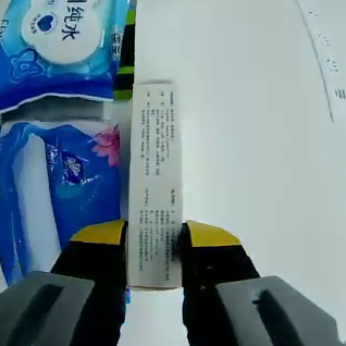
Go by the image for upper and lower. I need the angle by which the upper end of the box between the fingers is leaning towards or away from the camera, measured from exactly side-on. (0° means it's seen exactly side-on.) away by 7 deg
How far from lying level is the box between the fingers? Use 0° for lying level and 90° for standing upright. 9 deg
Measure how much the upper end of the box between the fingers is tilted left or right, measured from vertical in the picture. right by 1 deg
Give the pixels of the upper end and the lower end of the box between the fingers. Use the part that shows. x=156, y=82 and x=152, y=288
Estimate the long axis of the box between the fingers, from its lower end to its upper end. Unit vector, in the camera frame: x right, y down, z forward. (0.00, -0.99, 0.16)
